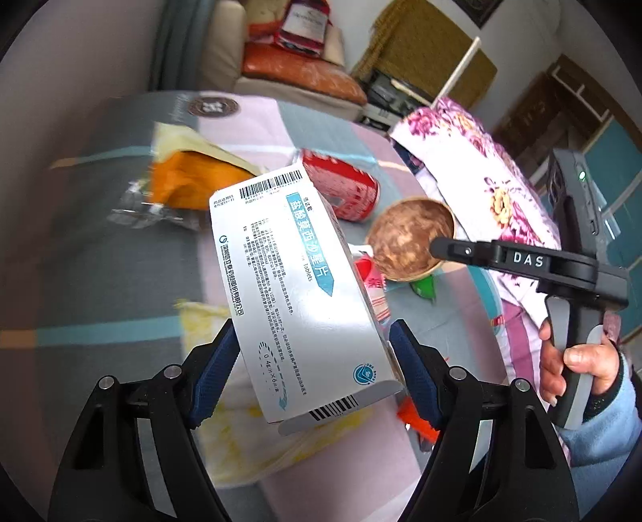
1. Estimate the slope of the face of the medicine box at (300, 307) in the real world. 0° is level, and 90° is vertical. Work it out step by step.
Normal (right, down, forward): [-0.05, -0.34, -0.94]
Up: [0.41, -0.49, -0.77]
Result: 30°
